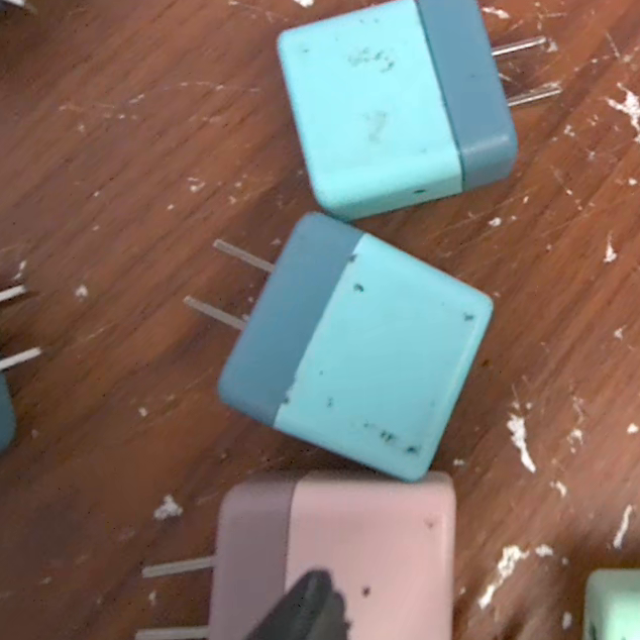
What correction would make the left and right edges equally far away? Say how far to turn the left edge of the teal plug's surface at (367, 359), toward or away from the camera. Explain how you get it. Normal (right, down, forward): [-0.12, -0.01, -0.99]
Result: turn it 3° toward the camera
